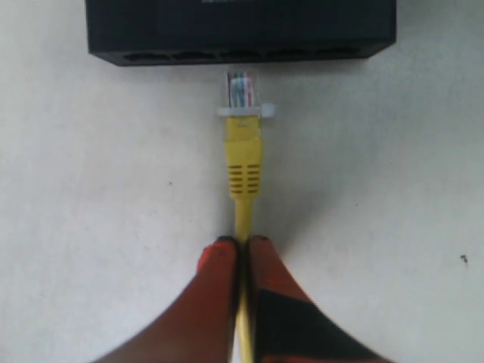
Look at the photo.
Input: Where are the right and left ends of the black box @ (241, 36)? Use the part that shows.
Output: (396, 33) and (87, 37)
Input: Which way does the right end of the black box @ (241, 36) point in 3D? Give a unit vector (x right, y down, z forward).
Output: x=1.00, y=0.00, z=-0.04
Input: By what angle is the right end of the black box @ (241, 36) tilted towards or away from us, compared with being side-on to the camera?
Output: 3° towards us
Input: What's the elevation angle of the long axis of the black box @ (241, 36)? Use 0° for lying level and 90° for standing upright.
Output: 1°
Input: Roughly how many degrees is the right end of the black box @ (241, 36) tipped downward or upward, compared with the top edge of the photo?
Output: 1° upward
